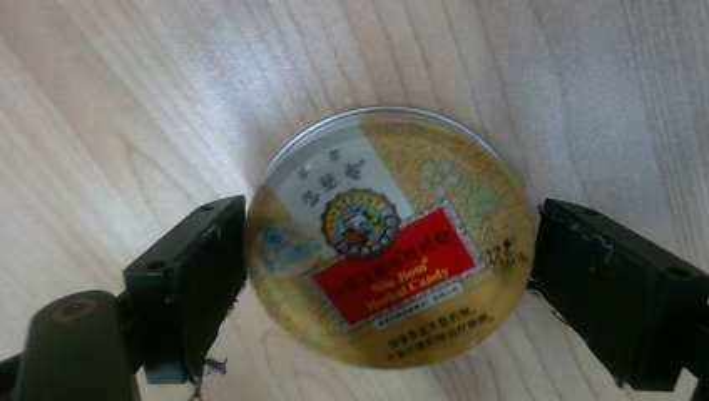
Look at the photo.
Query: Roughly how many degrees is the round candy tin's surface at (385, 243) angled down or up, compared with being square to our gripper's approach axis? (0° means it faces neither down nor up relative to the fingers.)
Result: 2° down
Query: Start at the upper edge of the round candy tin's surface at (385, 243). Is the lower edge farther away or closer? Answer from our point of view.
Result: Farther away
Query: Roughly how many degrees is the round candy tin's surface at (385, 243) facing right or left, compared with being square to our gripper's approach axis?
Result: 4° left
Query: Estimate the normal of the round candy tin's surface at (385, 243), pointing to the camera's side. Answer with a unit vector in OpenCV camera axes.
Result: x=-0.06, y=0.35, z=-0.94
